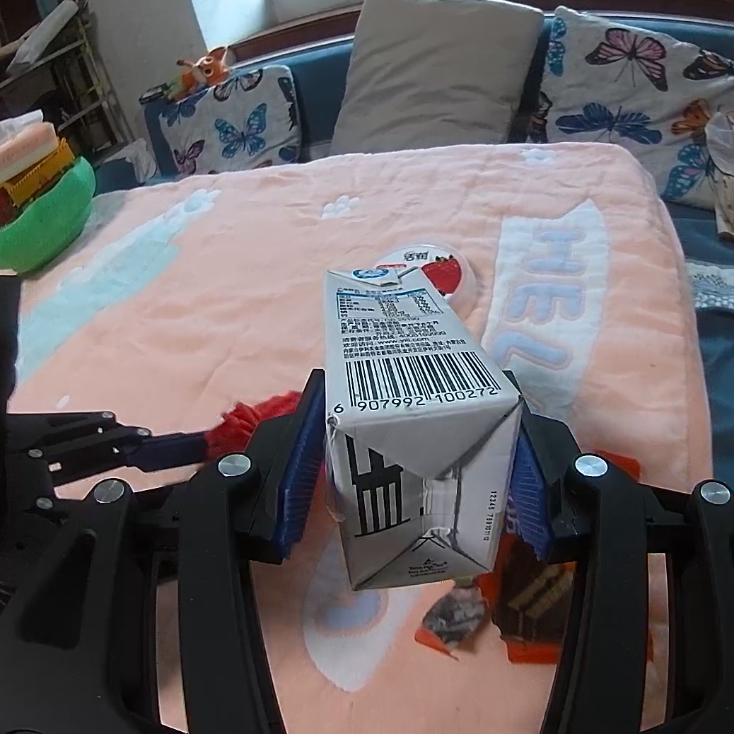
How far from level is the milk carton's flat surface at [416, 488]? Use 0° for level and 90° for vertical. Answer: 70°.
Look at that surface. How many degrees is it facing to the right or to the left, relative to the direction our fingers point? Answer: Right by 10°.
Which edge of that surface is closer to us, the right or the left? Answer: Left.
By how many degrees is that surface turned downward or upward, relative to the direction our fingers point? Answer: Down by 2°.
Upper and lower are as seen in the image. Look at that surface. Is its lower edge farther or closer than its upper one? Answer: Farther.
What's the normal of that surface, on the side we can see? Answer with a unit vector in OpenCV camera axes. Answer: x=0.09, y=0.48, z=-0.87
